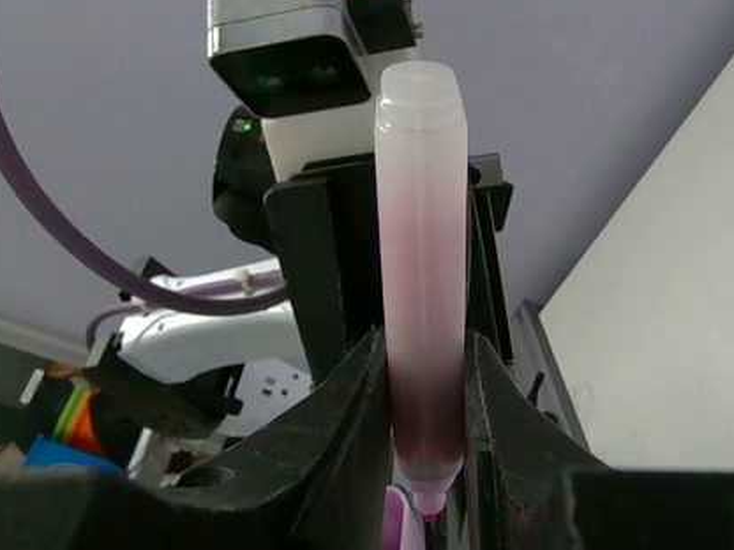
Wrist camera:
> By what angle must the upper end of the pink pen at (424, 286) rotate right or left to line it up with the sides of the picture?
turn it right by 1 deg
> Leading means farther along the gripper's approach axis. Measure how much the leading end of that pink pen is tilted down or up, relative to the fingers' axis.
up by 67 deg
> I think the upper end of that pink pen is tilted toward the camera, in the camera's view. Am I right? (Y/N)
Y
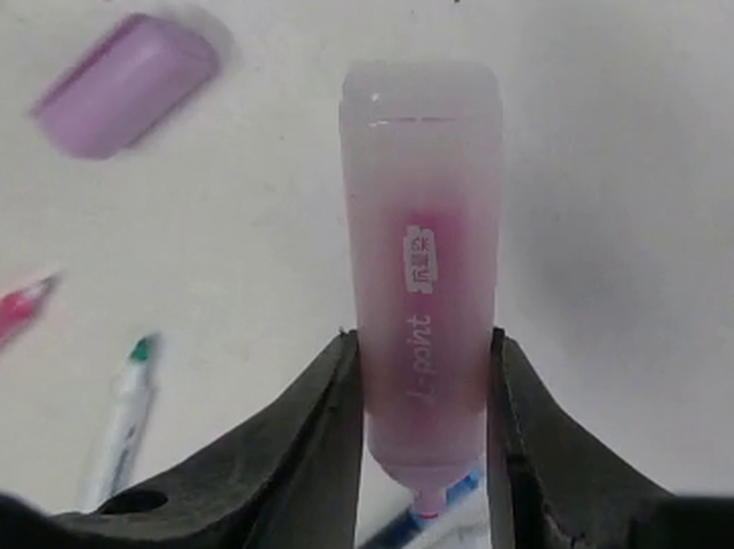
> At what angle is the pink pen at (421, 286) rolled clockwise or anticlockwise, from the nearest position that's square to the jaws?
0 deg
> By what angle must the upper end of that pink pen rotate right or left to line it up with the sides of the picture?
turn it right by 2 deg
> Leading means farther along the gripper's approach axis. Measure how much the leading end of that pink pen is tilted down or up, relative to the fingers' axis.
up by 75 deg
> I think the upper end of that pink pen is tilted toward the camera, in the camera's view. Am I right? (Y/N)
Y
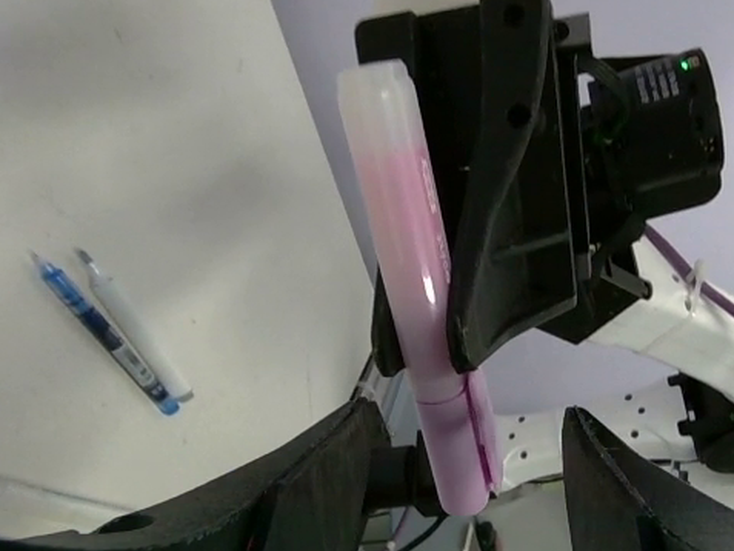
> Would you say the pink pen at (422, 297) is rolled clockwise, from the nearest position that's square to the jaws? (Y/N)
N
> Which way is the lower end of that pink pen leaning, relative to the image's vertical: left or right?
right
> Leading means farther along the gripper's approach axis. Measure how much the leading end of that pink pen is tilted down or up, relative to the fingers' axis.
up by 65 deg
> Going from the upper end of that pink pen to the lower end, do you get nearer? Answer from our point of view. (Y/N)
N
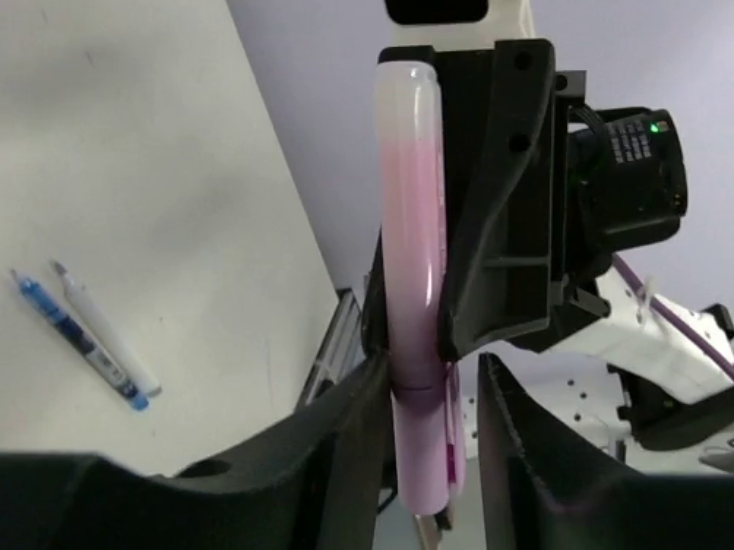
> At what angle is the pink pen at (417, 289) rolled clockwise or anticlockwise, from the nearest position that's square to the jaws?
anticlockwise by 3 deg
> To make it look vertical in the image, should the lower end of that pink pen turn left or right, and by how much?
turn it left by 3 deg
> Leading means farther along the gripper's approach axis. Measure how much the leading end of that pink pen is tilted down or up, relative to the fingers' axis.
up by 54 deg
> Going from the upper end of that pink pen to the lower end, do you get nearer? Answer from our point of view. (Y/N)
N
